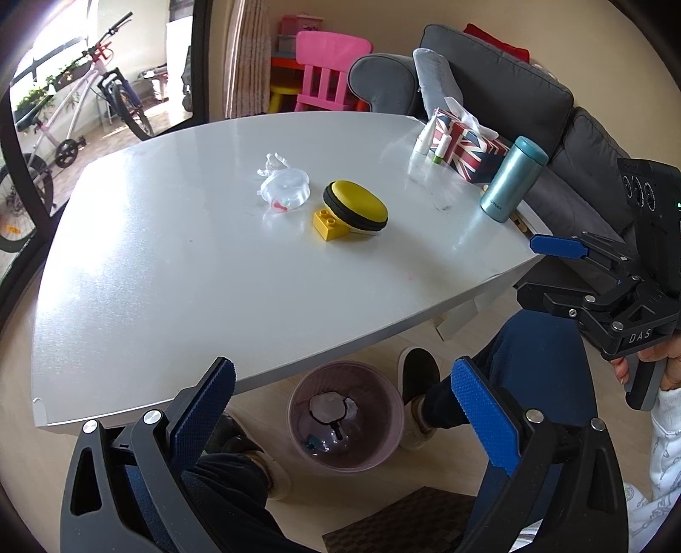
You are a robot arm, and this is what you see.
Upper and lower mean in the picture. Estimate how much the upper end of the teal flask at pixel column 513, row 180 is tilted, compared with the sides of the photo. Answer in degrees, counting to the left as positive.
-32
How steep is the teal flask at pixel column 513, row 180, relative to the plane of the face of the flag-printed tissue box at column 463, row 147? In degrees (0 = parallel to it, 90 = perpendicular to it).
0 deg
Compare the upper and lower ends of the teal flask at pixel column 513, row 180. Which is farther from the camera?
lower
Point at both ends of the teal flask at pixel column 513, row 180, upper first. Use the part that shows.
column 535, row 143 and column 490, row 216
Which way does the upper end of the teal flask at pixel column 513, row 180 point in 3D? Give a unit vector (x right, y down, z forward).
[0.16, -0.59, -0.79]
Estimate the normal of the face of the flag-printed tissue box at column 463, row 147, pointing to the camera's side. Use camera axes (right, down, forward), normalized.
[-0.86, 0.31, -0.41]
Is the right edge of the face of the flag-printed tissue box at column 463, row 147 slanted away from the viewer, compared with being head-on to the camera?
nope
